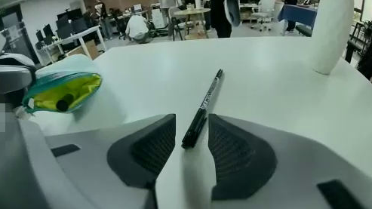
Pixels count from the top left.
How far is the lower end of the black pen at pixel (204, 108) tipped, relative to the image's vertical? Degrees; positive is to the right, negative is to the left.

-23

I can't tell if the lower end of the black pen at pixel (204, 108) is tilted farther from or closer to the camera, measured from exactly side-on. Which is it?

closer to the camera

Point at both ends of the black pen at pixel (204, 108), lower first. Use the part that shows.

(185, 148) and (219, 69)

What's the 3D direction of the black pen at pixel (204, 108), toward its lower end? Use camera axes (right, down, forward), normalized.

[-0.44, 0.74, -0.51]

